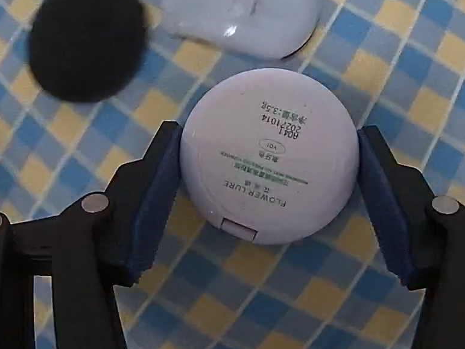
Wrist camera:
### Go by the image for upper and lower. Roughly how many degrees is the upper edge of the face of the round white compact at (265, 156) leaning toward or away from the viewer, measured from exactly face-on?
4 degrees away from the viewer

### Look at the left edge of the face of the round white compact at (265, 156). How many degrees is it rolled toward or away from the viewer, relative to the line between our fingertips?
1 degree toward the viewer

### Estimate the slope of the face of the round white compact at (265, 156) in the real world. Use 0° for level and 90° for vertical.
3 degrees

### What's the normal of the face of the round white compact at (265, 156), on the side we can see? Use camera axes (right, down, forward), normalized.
[-0.06, -0.02, -1.00]

